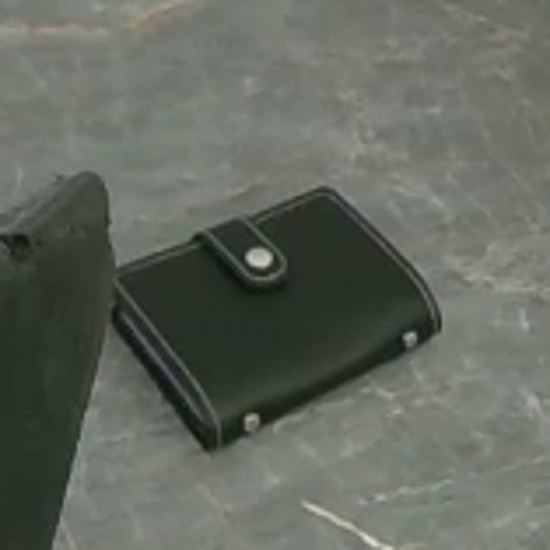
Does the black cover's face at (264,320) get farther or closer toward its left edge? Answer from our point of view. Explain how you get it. Normal (right, down, forward): x=0.14, y=-0.66, z=-0.74
Result: closer
